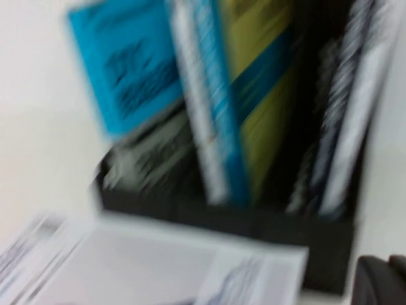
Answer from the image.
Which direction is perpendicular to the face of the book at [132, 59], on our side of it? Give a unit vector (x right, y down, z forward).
[0.80, 0.14, -0.58]
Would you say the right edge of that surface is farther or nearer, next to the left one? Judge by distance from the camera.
farther
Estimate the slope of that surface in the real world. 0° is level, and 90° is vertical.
83 deg
